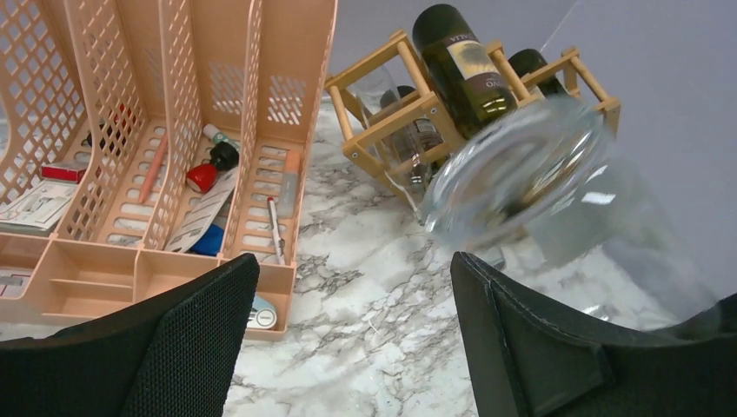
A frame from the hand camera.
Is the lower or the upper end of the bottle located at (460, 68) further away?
upper
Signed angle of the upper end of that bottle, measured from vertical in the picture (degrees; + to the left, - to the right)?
32
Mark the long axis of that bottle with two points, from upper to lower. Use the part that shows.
(423, 11) and (494, 123)
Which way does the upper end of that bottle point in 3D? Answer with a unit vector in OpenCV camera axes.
x=-0.31, y=-0.83, z=0.46
